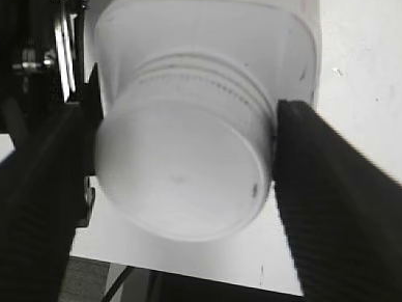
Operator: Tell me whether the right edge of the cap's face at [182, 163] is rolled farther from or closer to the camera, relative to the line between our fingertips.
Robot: closer
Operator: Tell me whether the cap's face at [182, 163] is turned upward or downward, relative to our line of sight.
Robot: down
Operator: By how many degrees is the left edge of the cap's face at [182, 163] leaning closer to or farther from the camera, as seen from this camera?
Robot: 11 degrees farther
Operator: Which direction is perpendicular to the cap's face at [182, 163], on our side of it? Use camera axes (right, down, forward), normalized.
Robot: x=-0.14, y=0.49, z=-0.86
